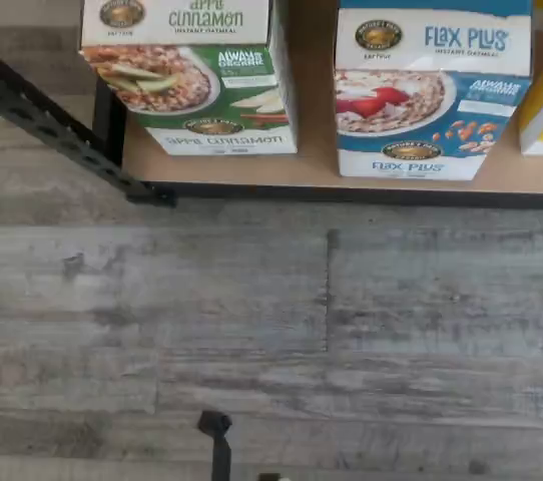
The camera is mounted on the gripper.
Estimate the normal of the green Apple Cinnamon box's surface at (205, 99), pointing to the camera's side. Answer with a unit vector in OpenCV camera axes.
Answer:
[-0.01, 0.98, -0.21]
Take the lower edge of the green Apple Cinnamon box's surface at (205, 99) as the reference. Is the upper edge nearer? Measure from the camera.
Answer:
yes
